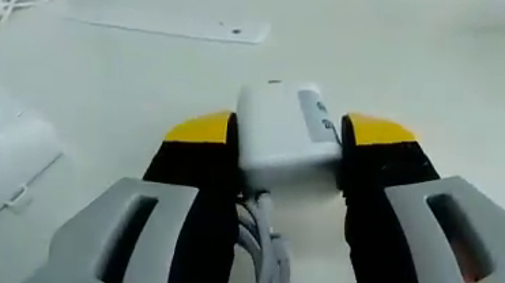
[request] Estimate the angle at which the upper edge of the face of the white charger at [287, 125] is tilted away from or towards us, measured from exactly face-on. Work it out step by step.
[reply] Normal (right, down, forward): (-0.07, -0.71, -0.70)
Result: 48° away from us
